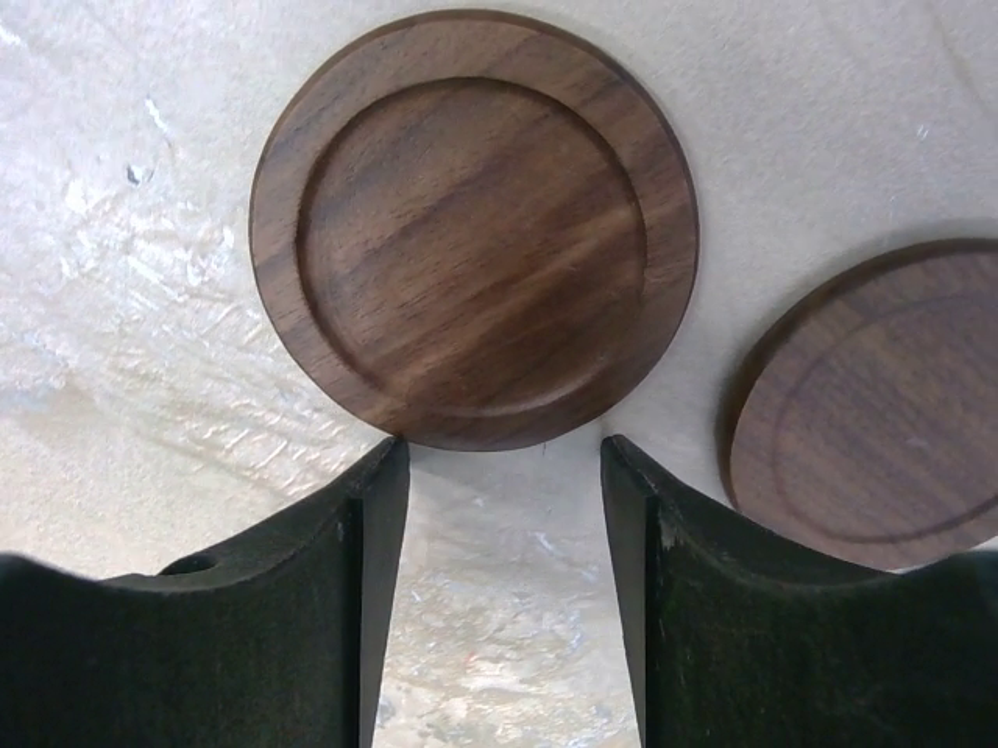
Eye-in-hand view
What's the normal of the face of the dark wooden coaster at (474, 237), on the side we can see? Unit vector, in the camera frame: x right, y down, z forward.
x=-0.03, y=0.48, z=-0.88
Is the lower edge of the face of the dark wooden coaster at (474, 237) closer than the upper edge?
No.
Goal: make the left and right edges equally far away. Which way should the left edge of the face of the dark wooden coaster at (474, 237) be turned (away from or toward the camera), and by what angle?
Turn it 4° toward the camera.
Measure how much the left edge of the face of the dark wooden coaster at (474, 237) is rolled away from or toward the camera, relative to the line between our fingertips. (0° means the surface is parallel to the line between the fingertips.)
1° away from the camera.
